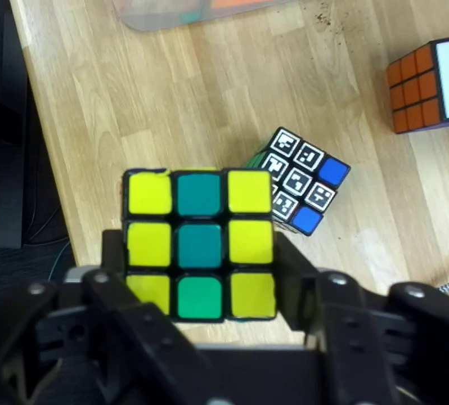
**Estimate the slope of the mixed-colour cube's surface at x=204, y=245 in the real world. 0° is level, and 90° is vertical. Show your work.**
Normal (right, down, forward): (0.20, -0.13, -0.97)
Up: (0.14, 0.01, -0.99)
Result: 9 degrees

